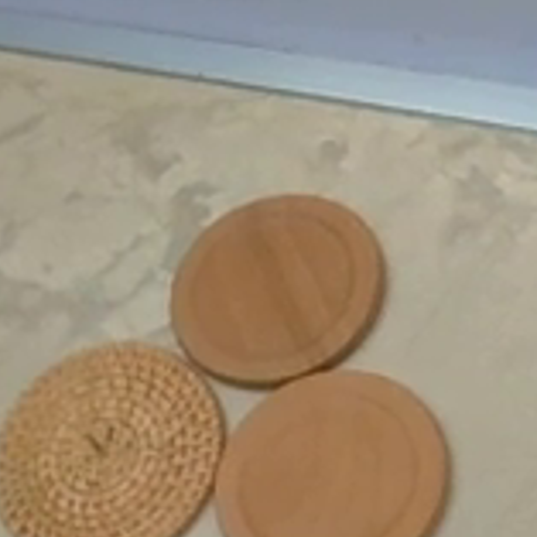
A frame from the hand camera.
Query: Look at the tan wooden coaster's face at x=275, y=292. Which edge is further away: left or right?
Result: the left edge
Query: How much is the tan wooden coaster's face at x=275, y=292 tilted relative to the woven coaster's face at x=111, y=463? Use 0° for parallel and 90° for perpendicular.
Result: 0 degrees
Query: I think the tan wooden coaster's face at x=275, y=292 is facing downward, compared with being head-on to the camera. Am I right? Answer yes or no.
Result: no
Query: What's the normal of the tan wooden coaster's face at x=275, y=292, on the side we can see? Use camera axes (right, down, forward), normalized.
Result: [-0.30, -0.53, -0.79]
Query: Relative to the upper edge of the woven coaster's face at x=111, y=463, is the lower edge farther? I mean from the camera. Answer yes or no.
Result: no
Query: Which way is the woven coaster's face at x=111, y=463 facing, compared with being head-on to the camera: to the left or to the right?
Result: to the left
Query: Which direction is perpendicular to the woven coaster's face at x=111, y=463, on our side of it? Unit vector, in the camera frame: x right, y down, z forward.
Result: [-0.30, -0.52, -0.80]
